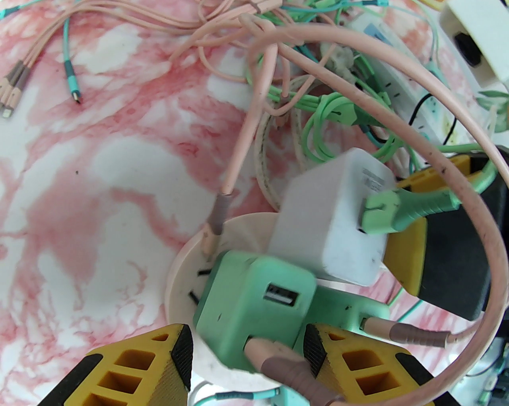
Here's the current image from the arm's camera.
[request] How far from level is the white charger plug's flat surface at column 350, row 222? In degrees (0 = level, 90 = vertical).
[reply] 1 degree
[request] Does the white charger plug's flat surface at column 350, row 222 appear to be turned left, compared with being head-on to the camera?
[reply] no
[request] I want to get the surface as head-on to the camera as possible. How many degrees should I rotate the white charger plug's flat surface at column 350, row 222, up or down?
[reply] turn it 3 degrees down
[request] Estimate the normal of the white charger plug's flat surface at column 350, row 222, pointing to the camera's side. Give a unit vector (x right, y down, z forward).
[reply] [0.38, -0.10, -0.92]
